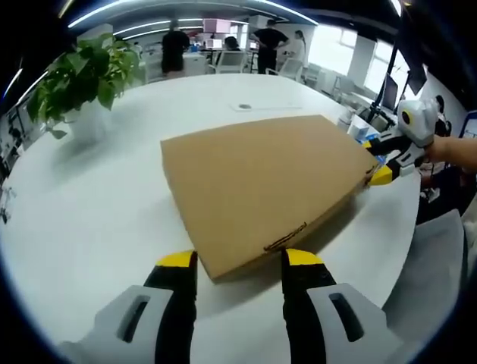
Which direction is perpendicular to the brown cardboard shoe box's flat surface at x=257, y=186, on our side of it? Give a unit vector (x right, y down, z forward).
x=0.10, y=-0.65, z=-0.76
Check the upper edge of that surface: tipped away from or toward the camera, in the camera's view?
away
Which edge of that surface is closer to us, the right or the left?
left
